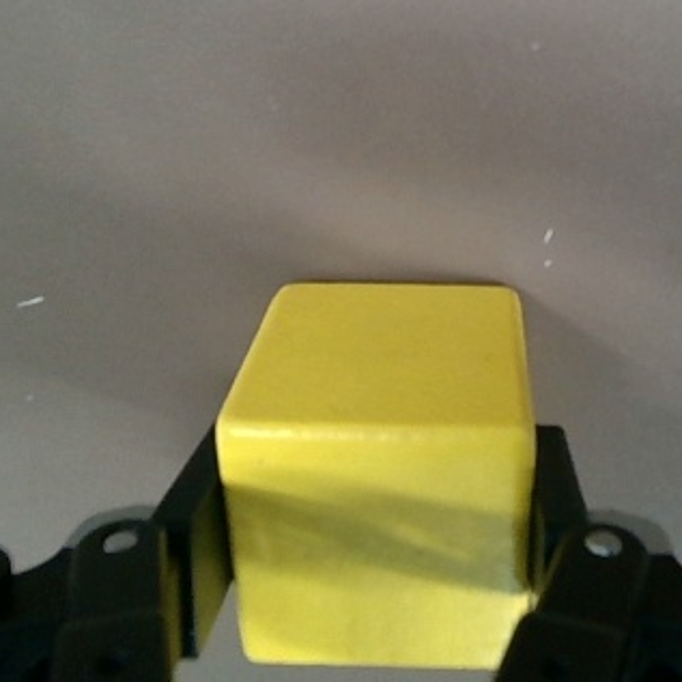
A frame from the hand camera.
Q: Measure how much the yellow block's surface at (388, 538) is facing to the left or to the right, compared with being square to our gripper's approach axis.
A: To the left by 3 degrees
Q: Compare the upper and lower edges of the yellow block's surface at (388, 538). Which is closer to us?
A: The upper edge
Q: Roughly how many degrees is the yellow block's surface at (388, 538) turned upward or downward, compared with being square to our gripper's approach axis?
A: Downward by 10 degrees
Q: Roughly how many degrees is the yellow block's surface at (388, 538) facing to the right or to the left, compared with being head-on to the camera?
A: To the left by 7 degrees
